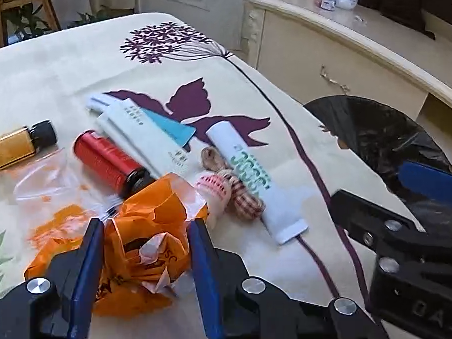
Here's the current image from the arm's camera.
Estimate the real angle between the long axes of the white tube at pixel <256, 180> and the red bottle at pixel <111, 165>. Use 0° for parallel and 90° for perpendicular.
21 deg.
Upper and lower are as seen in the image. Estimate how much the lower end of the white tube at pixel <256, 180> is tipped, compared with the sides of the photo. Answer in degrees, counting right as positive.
35
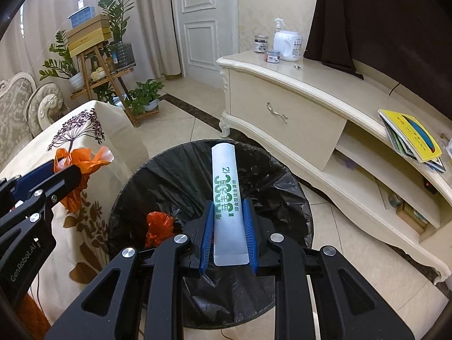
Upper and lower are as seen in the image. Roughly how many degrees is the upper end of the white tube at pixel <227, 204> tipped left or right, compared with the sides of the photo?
Left by 6 deg.
